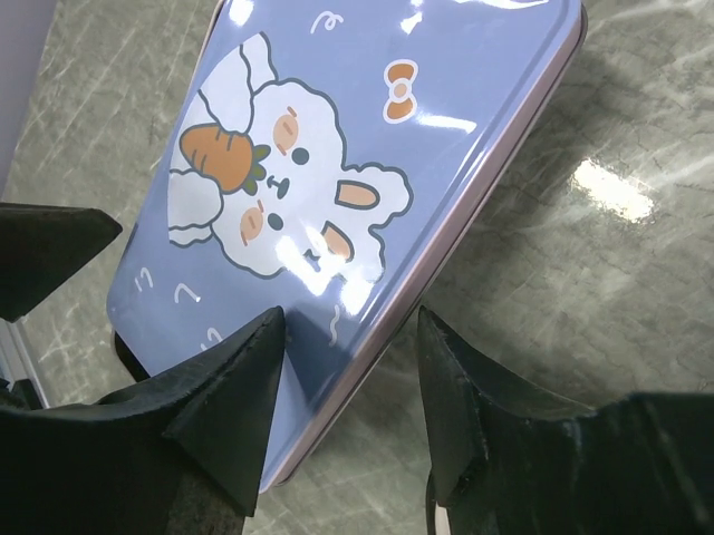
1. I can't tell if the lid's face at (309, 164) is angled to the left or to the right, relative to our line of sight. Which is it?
left
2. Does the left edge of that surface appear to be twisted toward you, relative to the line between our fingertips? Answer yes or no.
no
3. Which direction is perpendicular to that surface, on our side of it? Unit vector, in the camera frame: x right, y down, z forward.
[-0.50, 0.01, -0.87]
